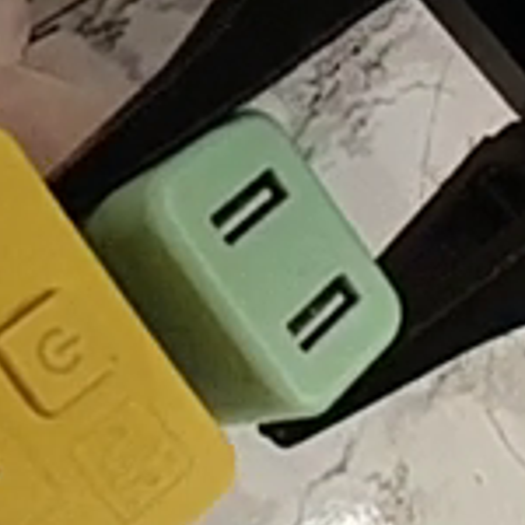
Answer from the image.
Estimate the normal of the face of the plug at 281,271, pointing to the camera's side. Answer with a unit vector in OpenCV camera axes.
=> (0.52, -0.14, -0.84)
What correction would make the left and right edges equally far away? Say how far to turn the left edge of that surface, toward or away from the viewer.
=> turn it 32 degrees away from the viewer
